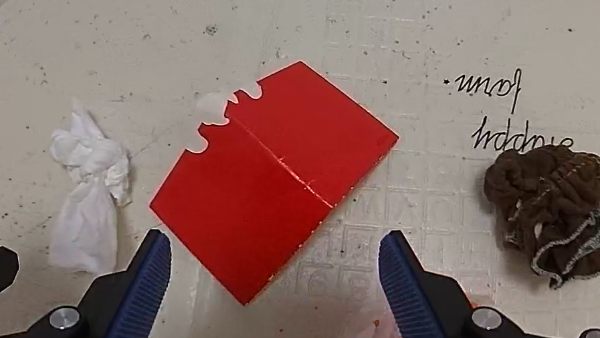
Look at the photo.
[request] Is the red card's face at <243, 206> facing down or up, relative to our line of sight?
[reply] down
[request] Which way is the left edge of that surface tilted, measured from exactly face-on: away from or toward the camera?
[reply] away
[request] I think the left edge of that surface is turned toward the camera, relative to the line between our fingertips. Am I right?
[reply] no
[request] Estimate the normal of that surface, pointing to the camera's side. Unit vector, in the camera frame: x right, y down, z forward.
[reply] (-0.34, 0.12, -0.93)
